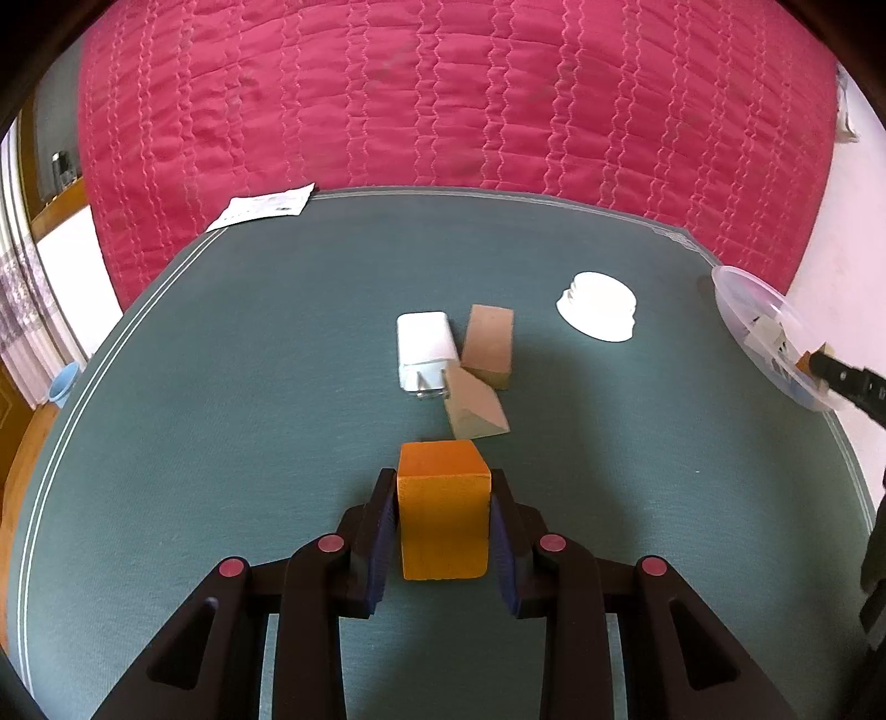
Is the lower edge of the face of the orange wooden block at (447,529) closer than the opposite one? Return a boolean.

False

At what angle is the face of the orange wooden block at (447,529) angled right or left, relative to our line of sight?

Right by 4°

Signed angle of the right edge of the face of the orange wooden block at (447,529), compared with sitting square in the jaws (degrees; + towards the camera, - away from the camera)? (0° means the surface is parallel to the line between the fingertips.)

-3

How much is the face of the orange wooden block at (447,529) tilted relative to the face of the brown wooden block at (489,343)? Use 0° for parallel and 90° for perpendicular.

50°

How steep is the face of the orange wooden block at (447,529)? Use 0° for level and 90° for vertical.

50°

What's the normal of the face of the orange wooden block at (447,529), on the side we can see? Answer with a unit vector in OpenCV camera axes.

(0.05, 0.08, -1.00)

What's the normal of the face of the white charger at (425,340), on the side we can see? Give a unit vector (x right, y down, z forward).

(0.04, -0.72, -0.70)

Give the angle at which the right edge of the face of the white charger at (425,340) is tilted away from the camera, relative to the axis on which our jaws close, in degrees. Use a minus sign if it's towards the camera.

2

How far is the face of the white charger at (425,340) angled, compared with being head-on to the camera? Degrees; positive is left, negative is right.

0

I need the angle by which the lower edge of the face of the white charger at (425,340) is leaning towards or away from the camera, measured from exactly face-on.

Towards the camera by 49°

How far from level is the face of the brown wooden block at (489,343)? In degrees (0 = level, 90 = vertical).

0°

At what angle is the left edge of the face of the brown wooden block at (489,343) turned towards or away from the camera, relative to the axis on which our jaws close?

Towards the camera by 2°

